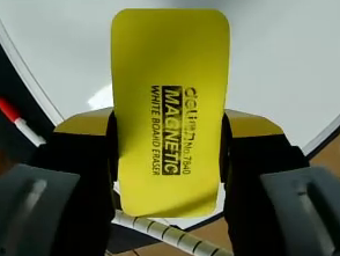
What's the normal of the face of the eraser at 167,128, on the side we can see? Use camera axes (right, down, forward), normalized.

(0.00, 0.45, -0.89)

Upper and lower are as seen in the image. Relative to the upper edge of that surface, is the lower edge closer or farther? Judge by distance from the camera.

farther

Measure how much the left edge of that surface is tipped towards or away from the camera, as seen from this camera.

away from the camera by 1 degree

